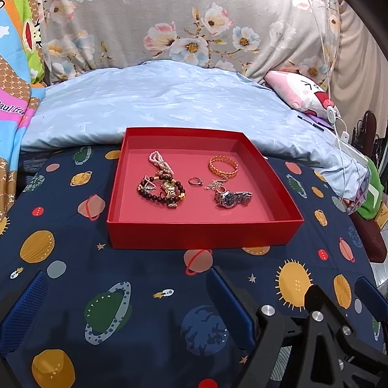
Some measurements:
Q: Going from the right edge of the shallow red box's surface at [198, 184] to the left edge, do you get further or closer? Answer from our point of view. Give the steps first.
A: Normal (right, down, forward): x=0.16, y=-0.74, z=-0.65
Result: closer
